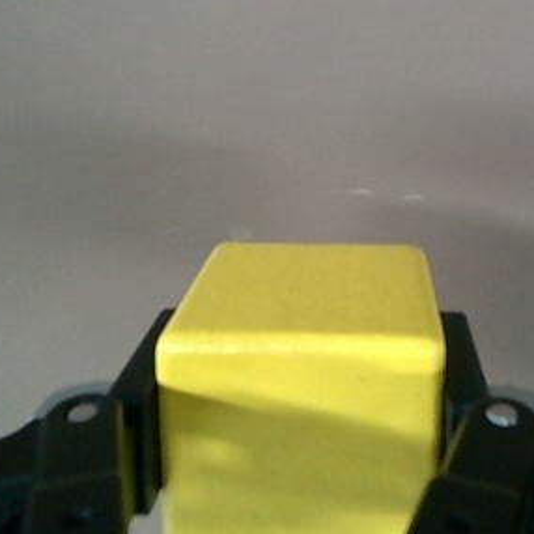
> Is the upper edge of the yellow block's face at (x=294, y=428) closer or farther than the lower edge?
closer
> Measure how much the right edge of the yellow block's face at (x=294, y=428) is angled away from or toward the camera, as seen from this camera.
6° toward
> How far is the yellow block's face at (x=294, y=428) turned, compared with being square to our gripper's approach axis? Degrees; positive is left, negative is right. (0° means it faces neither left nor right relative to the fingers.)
1
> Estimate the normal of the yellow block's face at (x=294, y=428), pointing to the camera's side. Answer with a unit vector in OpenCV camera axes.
(-0.13, 0.34, -0.93)
